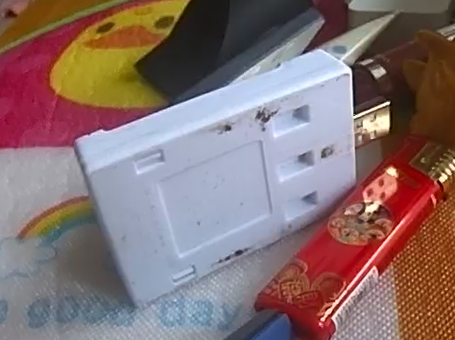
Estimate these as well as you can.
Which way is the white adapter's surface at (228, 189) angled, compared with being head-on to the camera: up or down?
down
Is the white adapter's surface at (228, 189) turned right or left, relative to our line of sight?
right
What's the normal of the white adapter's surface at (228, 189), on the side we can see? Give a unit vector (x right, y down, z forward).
(0.42, 0.48, -0.77)
